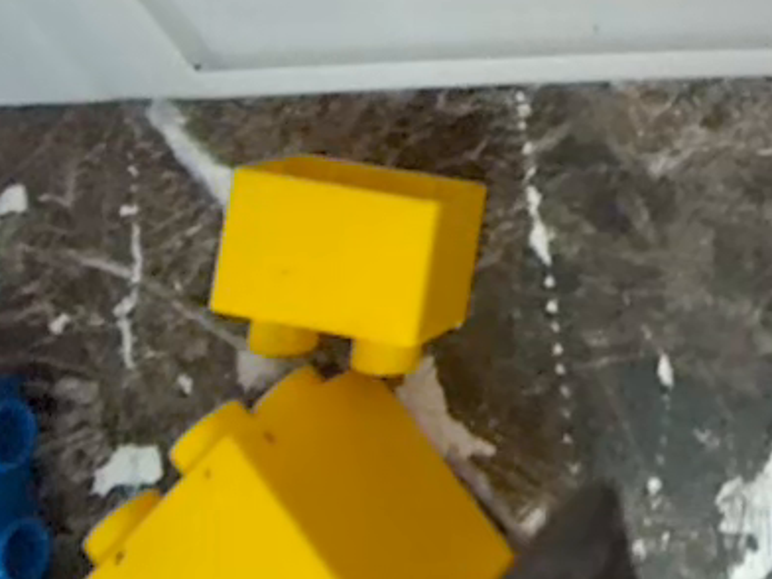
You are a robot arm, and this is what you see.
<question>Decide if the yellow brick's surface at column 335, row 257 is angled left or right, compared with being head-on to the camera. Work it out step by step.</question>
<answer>Normal (right, down, forward): [-0.49, 0.19, -0.85]
Result: Left</answer>
